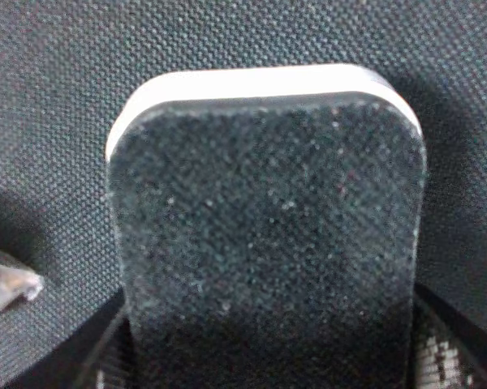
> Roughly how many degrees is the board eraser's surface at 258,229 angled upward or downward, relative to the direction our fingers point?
Upward by 2 degrees
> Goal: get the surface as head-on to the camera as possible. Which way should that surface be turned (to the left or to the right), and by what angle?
Turn it to the left by 3 degrees
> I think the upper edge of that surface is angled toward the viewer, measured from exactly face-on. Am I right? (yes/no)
Yes
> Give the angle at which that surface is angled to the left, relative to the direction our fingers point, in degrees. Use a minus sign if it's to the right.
-2
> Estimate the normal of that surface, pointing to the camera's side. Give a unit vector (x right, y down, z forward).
(0.02, 0.35, -0.94)
